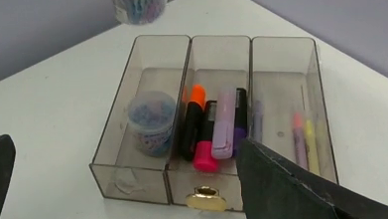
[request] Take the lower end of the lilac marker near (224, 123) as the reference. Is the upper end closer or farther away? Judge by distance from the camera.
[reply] farther away
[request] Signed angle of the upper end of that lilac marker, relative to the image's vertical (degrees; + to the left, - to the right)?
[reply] -5
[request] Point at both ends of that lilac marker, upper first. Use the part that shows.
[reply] (227, 87) and (221, 159)
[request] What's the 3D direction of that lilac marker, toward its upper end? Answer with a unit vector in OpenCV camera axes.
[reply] x=0.12, y=-0.67, z=0.73
